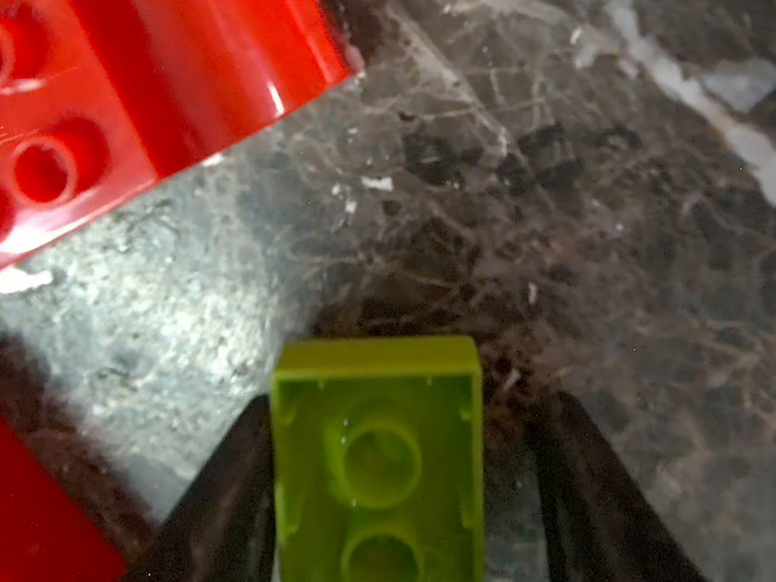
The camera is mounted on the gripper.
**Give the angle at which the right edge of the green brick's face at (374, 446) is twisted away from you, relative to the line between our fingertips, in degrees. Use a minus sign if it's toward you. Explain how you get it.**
Normal (right, down, forward): (-0.04, 0.21, -0.98)
Line between the fingertips: (1.00, 0.00, -0.03)
Result: -1

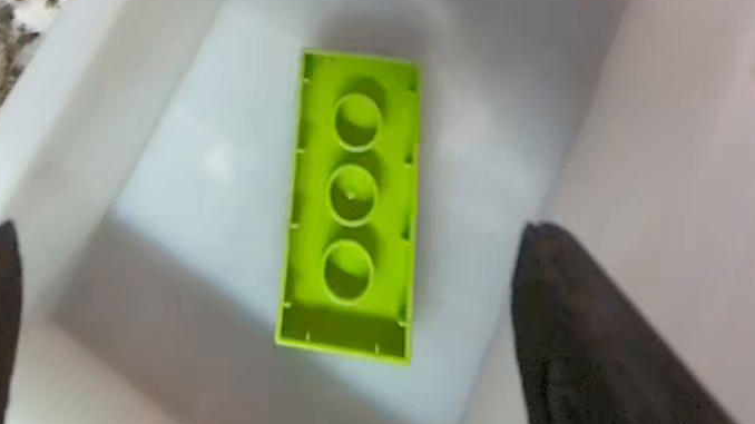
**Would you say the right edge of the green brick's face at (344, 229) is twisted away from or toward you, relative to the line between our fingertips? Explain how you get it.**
Normal (right, down, forward): (0.00, 0.10, -0.99)
Line between the fingertips: (0.99, -0.04, 0.15)
Result: Toward me.

